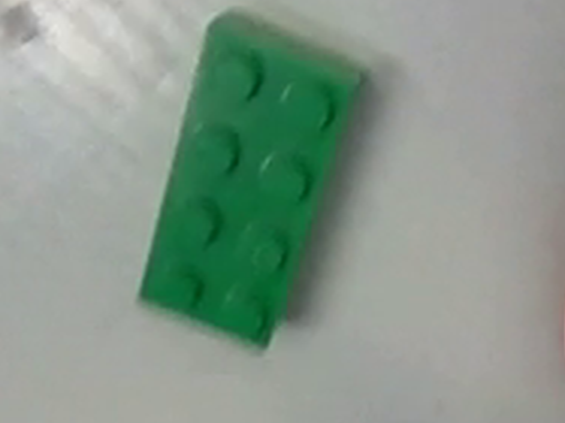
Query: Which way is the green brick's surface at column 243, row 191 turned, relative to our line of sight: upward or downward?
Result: down
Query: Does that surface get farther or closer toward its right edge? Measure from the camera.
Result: closer
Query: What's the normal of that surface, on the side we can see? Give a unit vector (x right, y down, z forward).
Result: x=-0.25, y=0.24, z=-0.94
